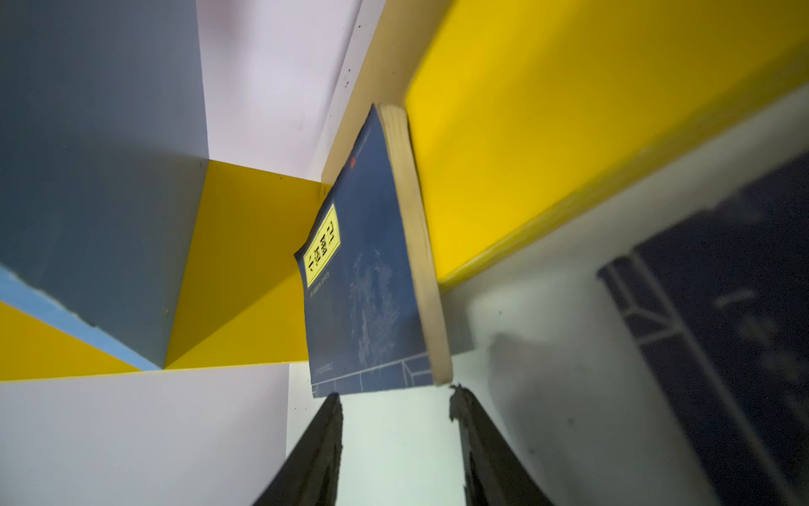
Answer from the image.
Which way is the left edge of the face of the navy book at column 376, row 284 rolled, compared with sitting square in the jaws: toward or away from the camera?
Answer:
away
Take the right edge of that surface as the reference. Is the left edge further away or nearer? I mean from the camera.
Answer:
further away
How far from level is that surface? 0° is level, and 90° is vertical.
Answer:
6 degrees
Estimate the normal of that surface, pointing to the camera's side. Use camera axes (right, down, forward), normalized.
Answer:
(-0.85, 0.00, -0.53)
